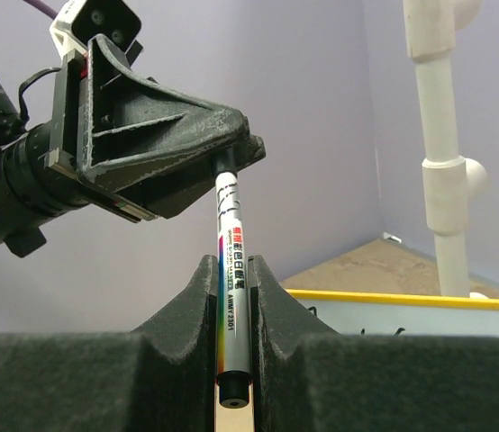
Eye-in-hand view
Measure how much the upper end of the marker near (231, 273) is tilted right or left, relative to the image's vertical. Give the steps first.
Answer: Ends: upper (226, 149); lower (236, 408)
Result: Left by 2°
